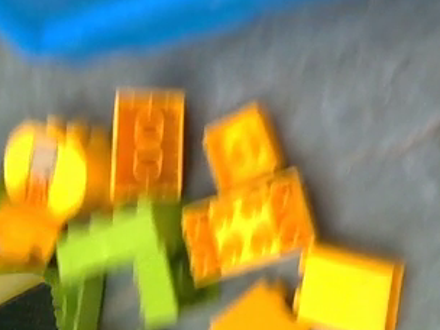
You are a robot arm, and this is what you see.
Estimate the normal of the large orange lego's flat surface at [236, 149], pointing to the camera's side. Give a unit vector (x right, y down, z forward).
[-0.56, 0.09, -0.82]
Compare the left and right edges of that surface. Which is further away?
left
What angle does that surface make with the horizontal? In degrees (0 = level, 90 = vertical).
5 degrees
